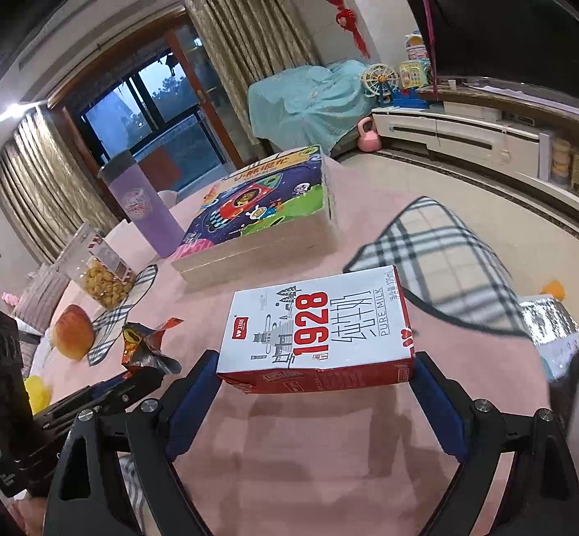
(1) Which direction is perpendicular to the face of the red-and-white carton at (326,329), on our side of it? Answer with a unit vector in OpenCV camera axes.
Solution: [-0.36, -0.64, -0.68]
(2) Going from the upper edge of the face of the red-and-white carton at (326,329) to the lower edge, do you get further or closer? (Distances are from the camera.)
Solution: Closer.
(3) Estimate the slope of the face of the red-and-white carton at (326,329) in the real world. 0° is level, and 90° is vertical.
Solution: 6°.
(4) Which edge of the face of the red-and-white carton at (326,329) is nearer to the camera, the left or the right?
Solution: Right.
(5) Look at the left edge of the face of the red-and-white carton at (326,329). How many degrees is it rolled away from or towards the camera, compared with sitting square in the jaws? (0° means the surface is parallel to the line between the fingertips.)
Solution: Away by 17°.
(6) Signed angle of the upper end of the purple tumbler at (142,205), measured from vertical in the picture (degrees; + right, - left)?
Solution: -34
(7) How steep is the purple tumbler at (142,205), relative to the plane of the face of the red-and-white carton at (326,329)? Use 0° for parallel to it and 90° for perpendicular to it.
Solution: 83°.
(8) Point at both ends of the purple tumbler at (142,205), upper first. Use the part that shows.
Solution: (112,158) and (175,250)
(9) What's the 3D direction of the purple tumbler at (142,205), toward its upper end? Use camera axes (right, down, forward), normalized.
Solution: [-0.40, -0.71, -0.58]
